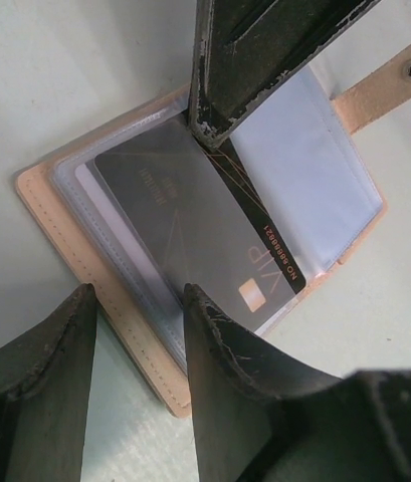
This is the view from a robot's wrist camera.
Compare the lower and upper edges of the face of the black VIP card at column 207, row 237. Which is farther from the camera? Upper.
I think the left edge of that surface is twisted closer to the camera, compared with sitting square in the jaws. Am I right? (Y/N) Y
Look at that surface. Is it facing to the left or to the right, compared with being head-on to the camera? Right.
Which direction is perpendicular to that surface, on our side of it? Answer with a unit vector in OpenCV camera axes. [0.49, -0.16, -0.85]
